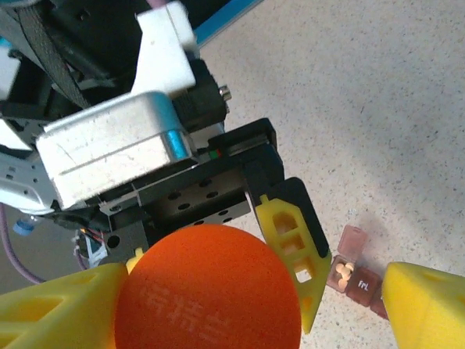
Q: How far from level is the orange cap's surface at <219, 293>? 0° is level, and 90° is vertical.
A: 26°
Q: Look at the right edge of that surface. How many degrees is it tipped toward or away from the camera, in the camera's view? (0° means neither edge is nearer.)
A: toward by 2°
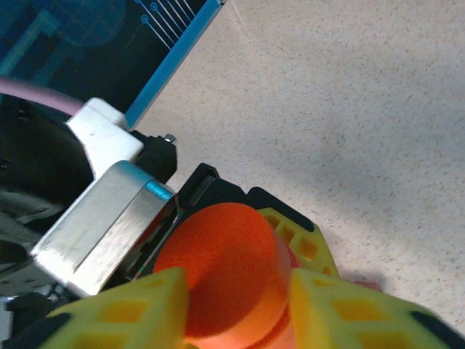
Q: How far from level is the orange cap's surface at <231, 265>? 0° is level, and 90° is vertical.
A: 16°
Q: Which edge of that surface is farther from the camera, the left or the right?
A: left
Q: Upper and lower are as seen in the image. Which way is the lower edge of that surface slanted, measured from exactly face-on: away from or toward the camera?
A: toward
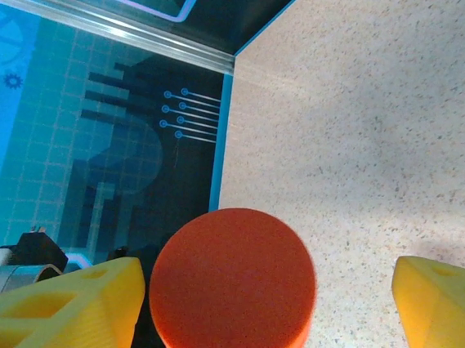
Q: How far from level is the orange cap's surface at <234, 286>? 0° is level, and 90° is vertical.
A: 58°
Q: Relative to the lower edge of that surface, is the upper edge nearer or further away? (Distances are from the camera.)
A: further away
